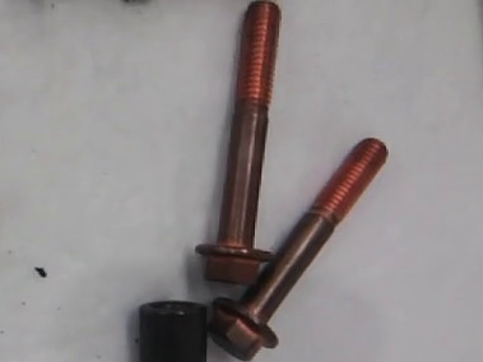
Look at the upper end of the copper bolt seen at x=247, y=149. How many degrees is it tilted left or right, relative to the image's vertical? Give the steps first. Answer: Ends: upper x=265, y=1; lower x=231, y=283
Result: right by 7°
